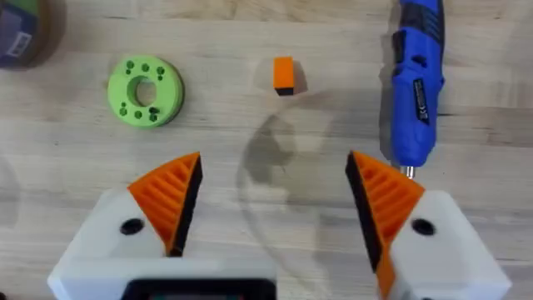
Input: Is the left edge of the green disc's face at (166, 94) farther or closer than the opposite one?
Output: Farther
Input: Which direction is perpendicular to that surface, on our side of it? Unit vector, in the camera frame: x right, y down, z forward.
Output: x=-0.09, y=0.09, z=-0.99
